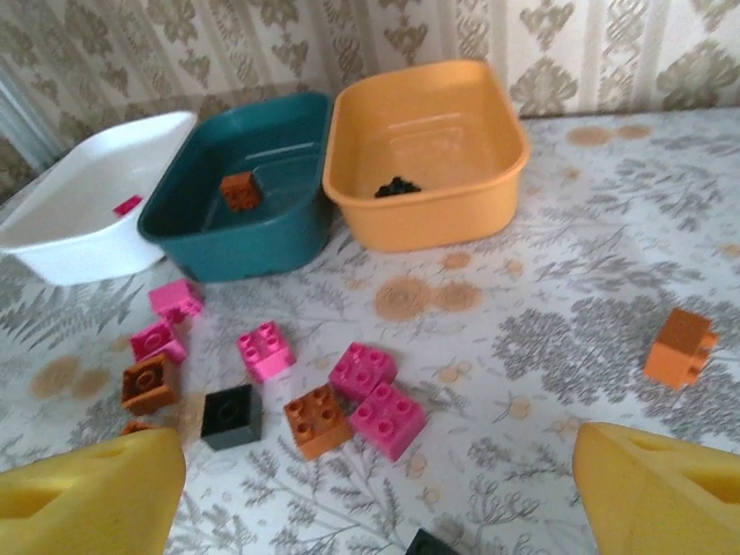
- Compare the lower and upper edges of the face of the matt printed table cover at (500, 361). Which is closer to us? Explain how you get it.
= Normal (right, down, forward): x=-0.21, y=-0.70, z=-0.68
Result: Lower
